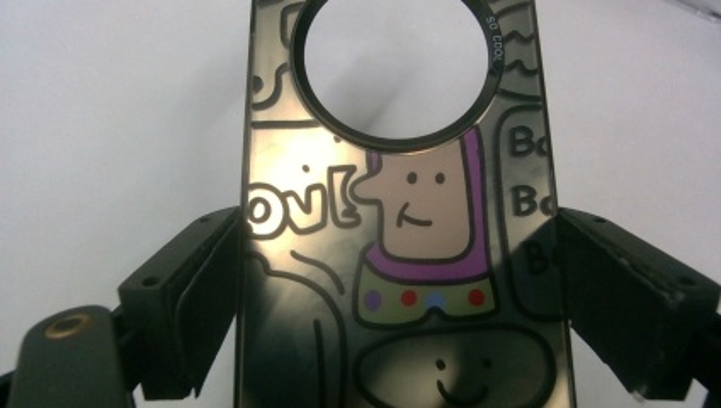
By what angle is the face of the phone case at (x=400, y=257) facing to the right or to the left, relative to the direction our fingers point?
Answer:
1 deg to the left
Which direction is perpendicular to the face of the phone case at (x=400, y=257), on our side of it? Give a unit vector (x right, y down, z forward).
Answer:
[-0.01, -0.16, -0.99]
